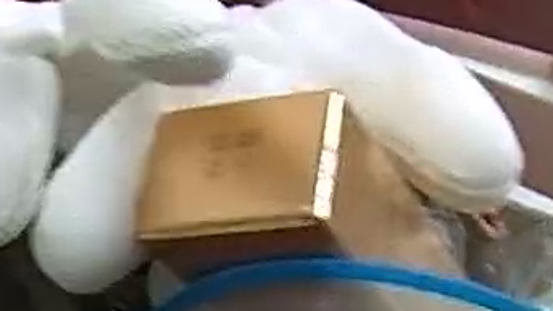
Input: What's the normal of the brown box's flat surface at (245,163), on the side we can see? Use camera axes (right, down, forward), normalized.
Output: [-0.34, -0.53, -0.77]
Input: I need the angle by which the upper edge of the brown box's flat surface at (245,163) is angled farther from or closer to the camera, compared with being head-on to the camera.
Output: farther by 34 deg
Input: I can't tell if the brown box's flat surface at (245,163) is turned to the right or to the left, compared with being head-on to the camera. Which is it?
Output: left
